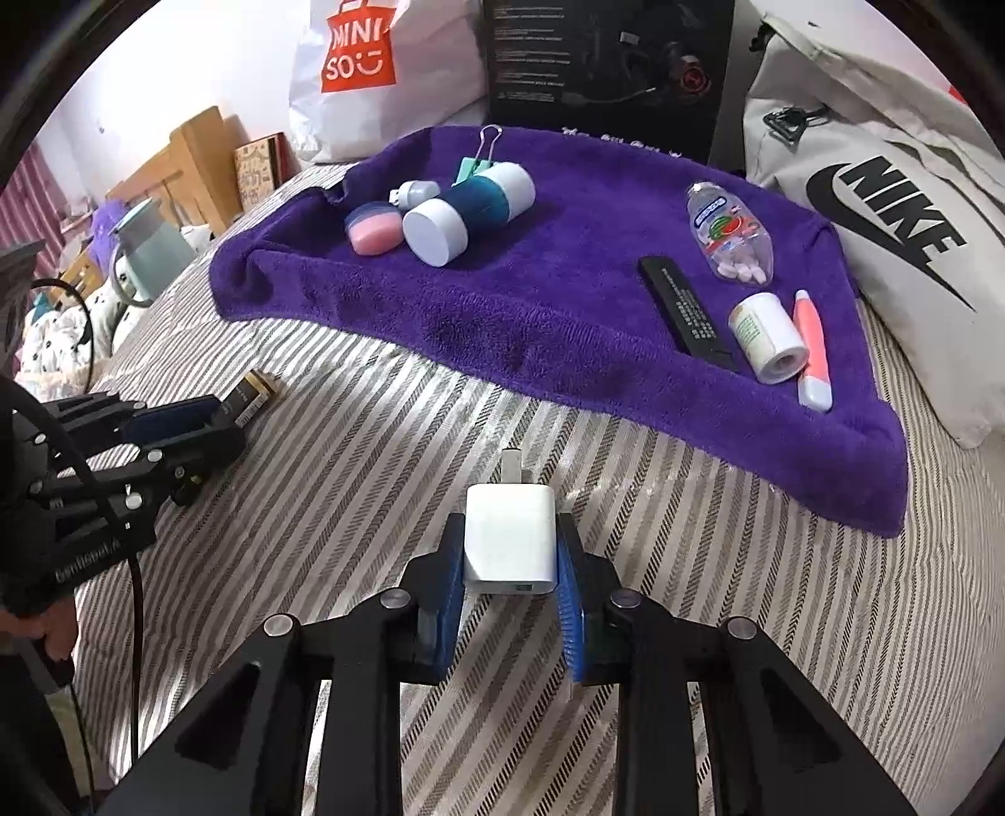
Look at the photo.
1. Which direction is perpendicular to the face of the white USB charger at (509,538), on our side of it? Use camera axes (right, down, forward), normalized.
[-0.01, -0.56, -0.83]
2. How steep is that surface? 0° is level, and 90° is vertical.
4 deg.
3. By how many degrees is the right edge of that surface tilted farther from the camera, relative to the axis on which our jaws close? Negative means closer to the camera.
0
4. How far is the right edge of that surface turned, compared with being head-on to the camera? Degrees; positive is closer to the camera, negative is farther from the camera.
-1
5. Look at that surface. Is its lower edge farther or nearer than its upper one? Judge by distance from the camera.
Nearer.
